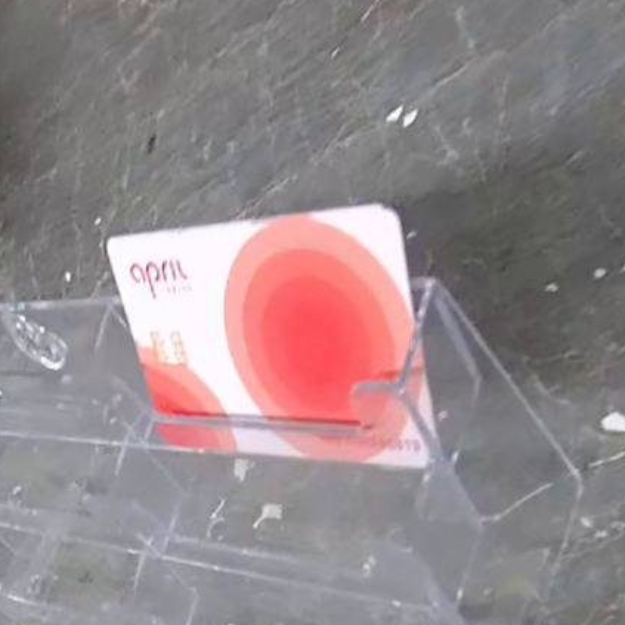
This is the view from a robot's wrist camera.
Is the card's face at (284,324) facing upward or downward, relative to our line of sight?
Down.
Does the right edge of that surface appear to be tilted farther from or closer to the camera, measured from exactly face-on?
Closer.
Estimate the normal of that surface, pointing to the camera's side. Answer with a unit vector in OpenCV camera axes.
[-0.56, 0.38, -0.73]
